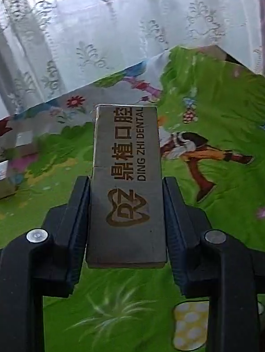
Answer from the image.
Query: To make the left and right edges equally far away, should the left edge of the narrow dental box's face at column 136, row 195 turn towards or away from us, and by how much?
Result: turn it 2° away from us
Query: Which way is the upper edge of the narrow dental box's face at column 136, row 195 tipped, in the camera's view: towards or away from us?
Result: away from us
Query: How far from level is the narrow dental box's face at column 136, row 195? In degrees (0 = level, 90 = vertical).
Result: 28°
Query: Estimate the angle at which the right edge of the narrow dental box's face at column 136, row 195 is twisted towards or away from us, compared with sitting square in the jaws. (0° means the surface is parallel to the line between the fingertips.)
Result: 1° towards us
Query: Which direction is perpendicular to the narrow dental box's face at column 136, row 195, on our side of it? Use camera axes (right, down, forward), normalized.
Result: [0.02, -0.45, -0.89]
